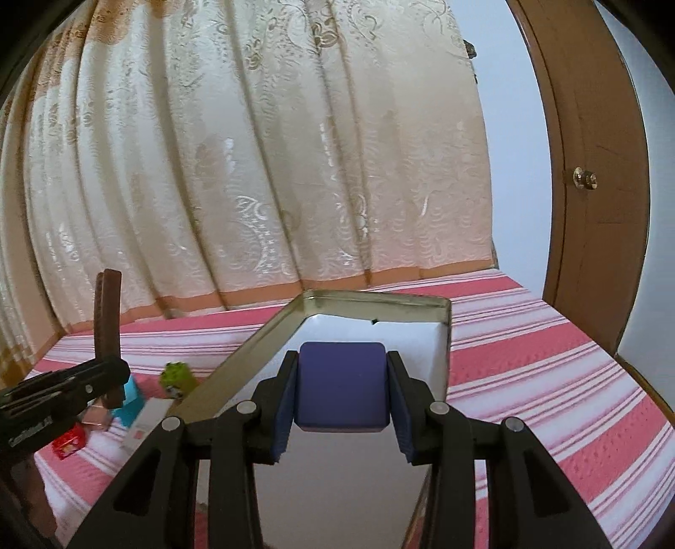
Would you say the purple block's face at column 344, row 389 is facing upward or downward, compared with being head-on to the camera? Up
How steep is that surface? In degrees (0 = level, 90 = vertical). 32°
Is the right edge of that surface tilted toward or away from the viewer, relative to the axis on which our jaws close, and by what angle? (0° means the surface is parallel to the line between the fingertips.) 0°
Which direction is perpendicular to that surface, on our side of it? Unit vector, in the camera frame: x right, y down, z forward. x=-0.01, y=-0.61, z=-0.80
